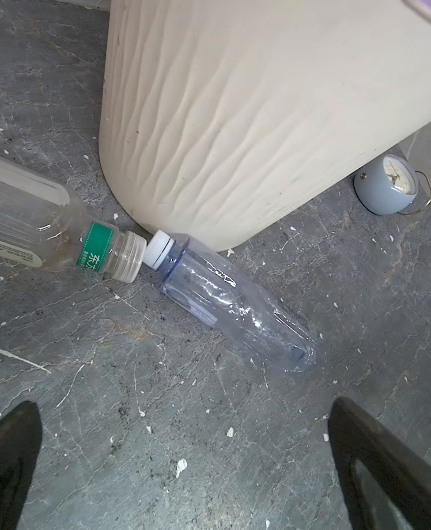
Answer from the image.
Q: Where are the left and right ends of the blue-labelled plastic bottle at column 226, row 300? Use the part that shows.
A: column 149, row 242 and column 312, row 365
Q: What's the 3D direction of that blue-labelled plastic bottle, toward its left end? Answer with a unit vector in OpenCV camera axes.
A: (-0.80, -0.58, -0.16)
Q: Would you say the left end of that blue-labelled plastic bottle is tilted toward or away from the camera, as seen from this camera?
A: Toward.
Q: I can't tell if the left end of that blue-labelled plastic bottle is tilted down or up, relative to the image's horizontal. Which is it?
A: Up.
